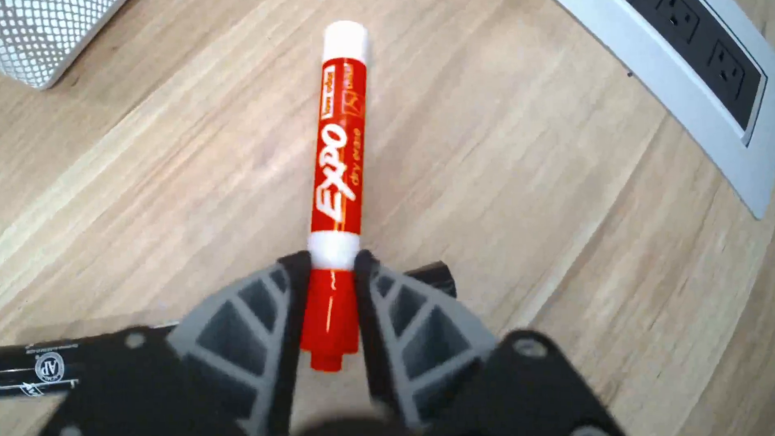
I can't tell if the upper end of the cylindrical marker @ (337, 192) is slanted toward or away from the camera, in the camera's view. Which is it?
Away.
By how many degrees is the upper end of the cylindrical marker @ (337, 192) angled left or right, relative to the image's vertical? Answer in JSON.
{"direction": "right", "degrees": 4}
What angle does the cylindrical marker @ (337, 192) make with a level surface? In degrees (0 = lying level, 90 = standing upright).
2°.
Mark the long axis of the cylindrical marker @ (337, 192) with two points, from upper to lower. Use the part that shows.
(349, 21) and (325, 371)
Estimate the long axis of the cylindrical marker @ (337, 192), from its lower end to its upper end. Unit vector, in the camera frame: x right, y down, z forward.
[0.04, -0.99, 0.14]
